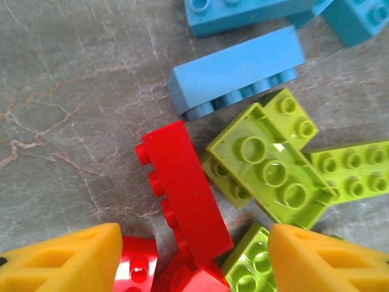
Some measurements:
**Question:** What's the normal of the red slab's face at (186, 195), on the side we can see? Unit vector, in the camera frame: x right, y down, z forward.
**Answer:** x=0.17, y=0.02, z=-0.98

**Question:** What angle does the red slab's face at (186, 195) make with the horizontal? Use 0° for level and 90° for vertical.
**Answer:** 2 deg

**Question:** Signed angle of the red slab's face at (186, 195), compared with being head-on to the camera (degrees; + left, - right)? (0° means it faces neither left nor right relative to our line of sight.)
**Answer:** -8

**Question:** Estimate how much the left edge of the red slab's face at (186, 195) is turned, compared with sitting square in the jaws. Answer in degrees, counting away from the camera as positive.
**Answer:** -11

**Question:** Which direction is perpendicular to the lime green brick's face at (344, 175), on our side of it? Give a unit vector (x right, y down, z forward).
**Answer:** x=0.22, y=0.00, z=-0.98

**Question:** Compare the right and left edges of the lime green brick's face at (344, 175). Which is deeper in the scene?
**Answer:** right

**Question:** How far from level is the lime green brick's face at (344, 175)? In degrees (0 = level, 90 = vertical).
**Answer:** 1 deg

